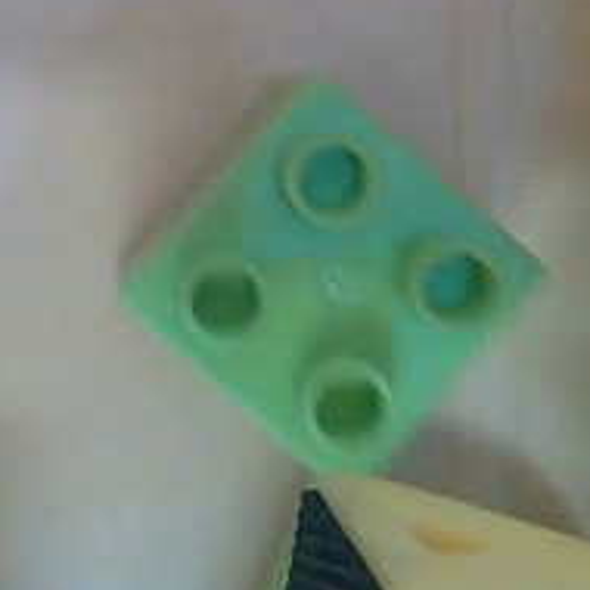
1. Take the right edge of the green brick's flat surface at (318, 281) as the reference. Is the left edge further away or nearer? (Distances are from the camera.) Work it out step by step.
Normal (right, down, forward): (0.14, 0.11, -0.98)
Result: Nearer.
